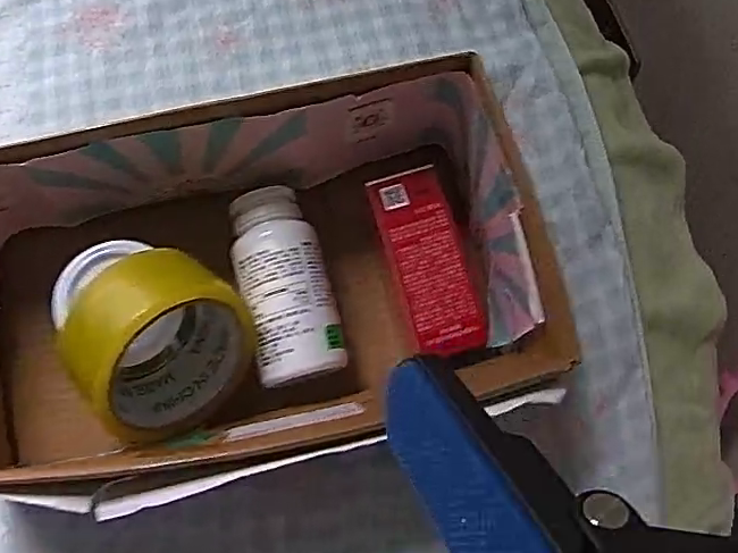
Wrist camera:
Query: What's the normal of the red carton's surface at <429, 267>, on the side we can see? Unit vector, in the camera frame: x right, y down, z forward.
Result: x=0.11, y=-0.24, z=-0.96
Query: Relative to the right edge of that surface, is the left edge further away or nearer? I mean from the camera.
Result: Nearer
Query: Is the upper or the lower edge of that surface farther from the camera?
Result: The upper edge
